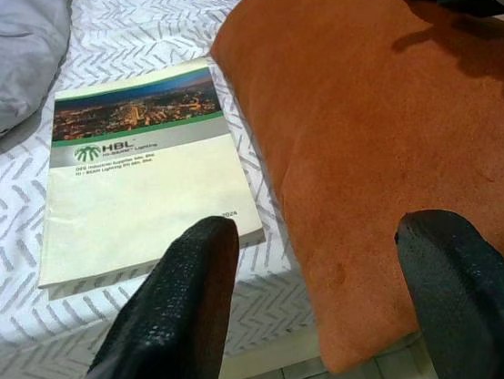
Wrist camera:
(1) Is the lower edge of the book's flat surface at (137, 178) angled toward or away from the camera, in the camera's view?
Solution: Toward
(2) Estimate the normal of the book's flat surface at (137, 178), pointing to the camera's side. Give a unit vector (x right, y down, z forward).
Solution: x=-0.04, y=-0.63, z=-0.78
